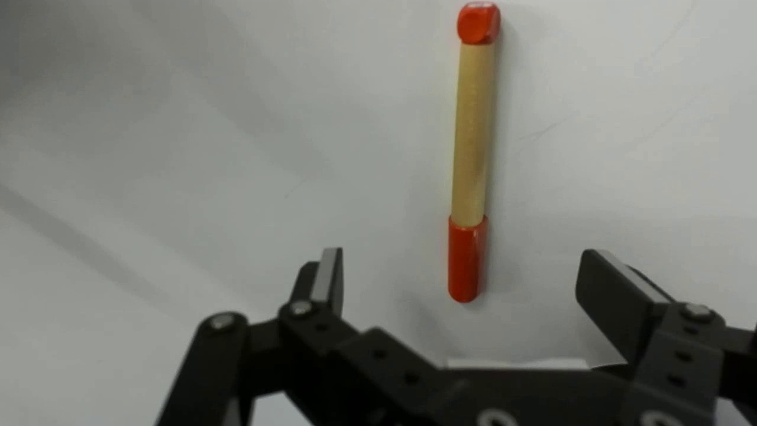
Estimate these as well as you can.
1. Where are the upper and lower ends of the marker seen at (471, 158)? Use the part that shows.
(479, 1) and (463, 302)
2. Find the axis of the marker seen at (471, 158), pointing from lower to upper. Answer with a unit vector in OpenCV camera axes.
[-0.06, -0.84, -0.54]
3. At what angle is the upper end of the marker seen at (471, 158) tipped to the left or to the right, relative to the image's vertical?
3 degrees to the right
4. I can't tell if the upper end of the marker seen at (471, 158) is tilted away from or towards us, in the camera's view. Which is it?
Towards us
